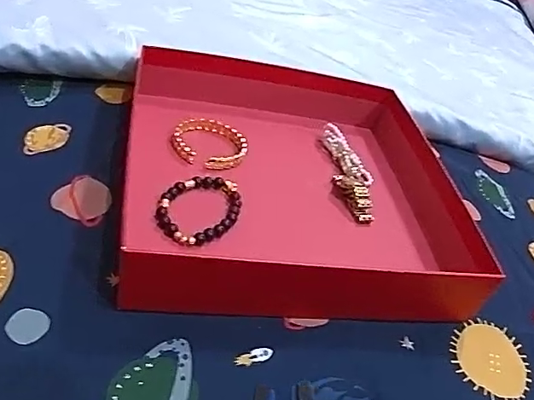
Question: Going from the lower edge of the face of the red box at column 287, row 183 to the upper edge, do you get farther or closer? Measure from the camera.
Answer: Farther

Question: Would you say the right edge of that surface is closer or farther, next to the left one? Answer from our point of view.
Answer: Farther

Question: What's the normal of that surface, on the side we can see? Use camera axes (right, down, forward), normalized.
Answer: (0.27, -0.73, -0.63)

